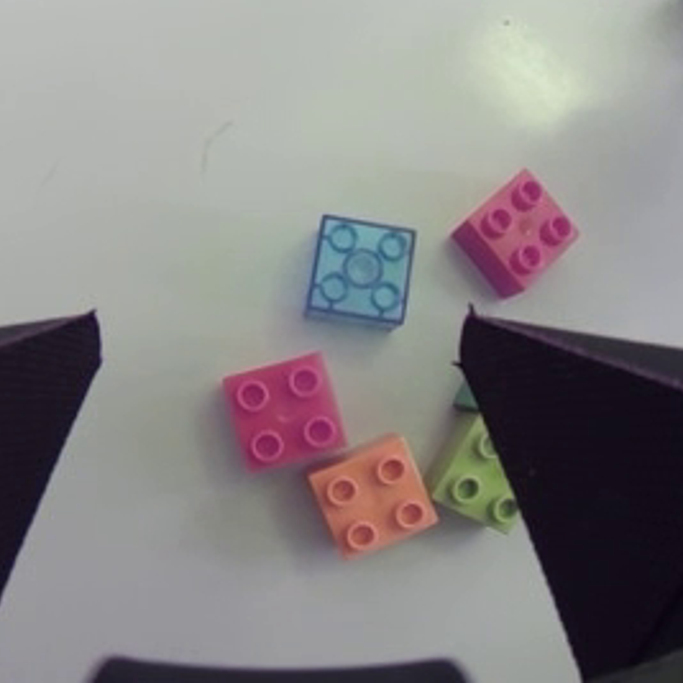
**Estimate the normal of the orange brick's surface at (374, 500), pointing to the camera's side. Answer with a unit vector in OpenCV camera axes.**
(0.12, -0.05, -0.99)

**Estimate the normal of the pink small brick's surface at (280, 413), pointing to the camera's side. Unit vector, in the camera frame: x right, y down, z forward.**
(0.09, -0.09, -0.99)

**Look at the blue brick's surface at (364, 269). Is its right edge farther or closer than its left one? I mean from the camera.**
Farther

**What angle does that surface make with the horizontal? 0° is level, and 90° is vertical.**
2°

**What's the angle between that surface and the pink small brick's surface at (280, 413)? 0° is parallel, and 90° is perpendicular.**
2°

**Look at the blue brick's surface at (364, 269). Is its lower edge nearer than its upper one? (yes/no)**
Yes

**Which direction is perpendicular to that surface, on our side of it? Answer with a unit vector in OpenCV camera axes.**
(0.11, -0.10, -0.99)

